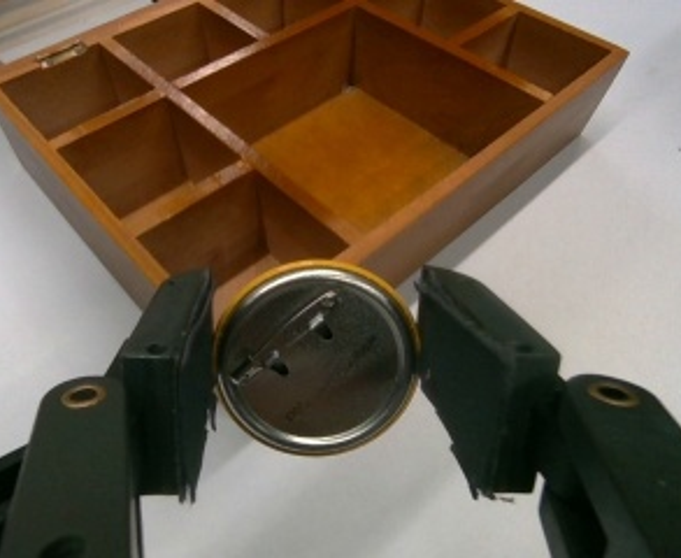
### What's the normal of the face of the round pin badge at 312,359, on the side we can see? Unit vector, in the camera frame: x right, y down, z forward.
(0.13, 0.04, -0.99)

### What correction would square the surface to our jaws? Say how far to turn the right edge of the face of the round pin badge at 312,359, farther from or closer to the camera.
turn it farther from the camera by 1 degree

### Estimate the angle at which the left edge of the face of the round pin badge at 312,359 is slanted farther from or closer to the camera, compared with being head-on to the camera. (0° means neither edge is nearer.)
closer by 4 degrees

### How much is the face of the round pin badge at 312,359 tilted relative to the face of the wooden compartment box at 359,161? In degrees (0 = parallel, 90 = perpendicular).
37 degrees

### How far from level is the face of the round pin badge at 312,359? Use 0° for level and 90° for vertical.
37 degrees

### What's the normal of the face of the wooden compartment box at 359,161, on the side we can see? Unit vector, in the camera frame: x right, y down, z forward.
(0.10, -0.58, -0.81)

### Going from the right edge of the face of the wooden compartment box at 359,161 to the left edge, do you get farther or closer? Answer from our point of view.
closer

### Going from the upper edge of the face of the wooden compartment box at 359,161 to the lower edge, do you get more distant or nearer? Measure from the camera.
nearer

